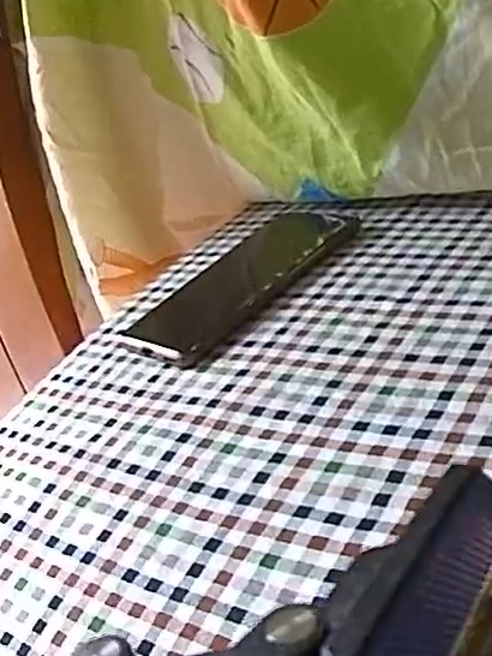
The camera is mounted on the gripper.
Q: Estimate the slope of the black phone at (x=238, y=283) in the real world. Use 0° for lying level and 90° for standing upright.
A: 2 deg.
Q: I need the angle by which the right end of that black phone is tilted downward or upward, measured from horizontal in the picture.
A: Up by 37 deg.
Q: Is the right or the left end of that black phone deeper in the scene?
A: Right.
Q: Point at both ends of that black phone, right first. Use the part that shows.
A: (x=347, y=205) and (x=134, y=367)
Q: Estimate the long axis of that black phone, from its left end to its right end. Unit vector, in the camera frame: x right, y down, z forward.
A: (0.70, -0.53, 0.47)
